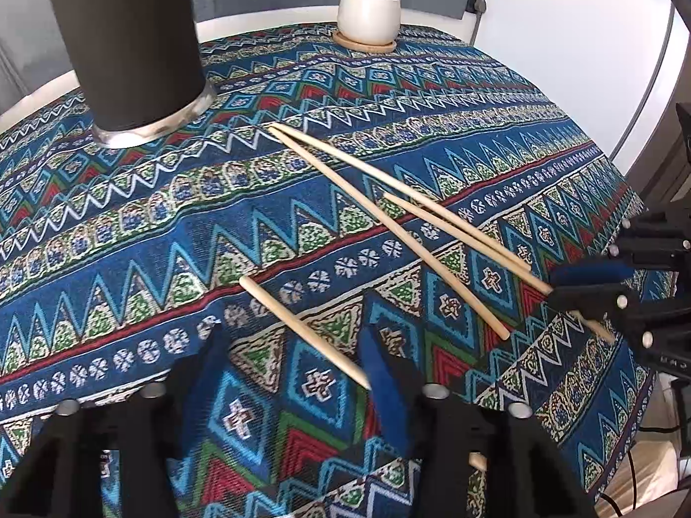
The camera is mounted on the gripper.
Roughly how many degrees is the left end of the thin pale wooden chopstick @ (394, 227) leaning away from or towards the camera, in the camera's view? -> Away by 19 degrees
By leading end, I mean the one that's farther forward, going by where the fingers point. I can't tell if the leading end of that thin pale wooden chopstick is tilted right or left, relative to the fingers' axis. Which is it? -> Left
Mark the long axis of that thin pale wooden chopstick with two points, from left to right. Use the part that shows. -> (269, 128) and (507, 338)
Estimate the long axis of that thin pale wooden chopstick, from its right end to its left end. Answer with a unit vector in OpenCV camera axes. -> [-0.69, -0.66, 0.30]
